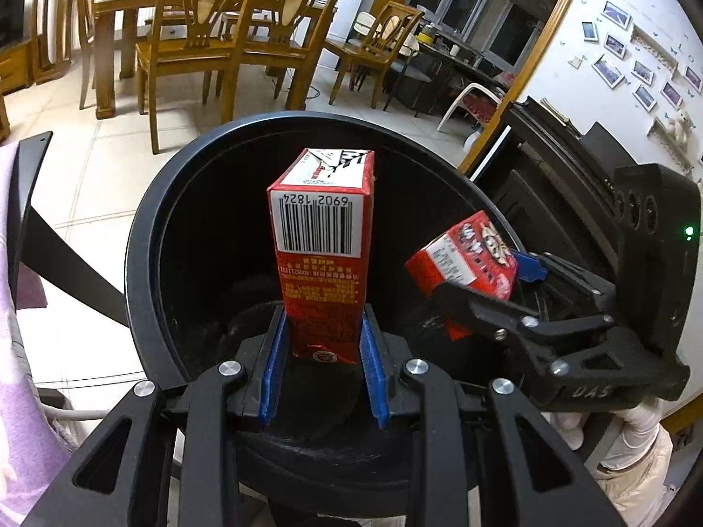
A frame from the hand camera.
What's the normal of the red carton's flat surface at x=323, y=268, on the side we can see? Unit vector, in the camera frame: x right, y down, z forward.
[-0.09, 0.60, -0.80]
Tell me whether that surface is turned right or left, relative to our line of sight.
Left
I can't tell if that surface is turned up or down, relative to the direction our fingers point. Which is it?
Down
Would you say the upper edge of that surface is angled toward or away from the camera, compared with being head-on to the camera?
Toward
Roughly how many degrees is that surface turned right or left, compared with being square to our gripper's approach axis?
11 deg left
